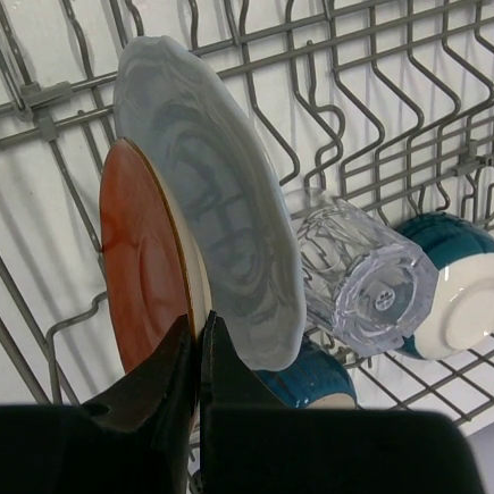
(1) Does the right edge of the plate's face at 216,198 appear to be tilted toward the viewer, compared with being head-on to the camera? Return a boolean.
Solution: True
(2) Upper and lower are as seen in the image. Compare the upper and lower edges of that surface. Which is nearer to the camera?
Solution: The upper edge
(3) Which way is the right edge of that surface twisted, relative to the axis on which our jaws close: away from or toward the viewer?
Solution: Toward the viewer
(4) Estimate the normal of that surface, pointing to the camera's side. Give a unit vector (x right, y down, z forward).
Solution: (-0.79, 0.39, -0.48)
